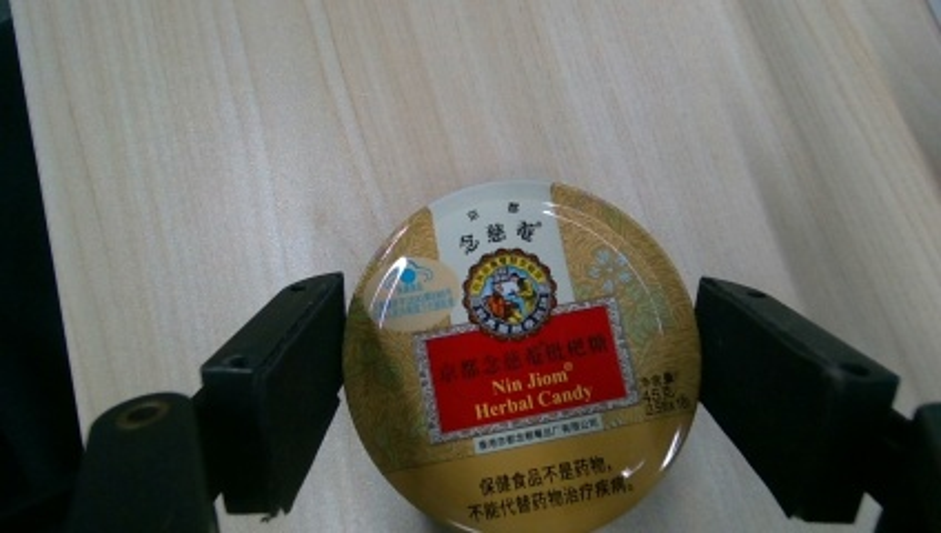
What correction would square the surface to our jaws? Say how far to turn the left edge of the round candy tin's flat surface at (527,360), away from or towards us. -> Turn it 1° towards us.
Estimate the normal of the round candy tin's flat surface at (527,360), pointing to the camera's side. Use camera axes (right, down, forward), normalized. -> x=0.00, y=-0.10, z=-1.00
